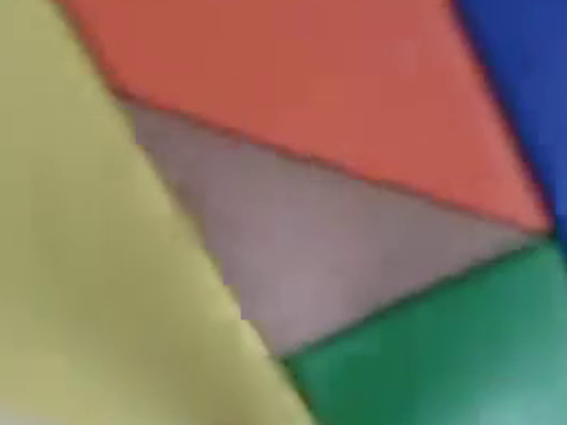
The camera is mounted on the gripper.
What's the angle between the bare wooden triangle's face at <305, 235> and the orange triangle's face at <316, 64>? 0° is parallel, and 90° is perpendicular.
2°
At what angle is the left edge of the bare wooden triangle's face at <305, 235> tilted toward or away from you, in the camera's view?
Away by 7°
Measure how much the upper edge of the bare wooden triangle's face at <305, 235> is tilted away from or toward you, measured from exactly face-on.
Toward by 17°
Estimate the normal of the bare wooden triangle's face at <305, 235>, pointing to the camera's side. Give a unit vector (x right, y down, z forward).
[-0.14, 0.28, -0.95]
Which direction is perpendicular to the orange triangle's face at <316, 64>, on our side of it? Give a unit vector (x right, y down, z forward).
[-0.16, 0.31, -0.94]
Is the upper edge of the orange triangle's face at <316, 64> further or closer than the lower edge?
Closer
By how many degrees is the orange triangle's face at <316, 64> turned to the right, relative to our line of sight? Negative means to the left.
-7
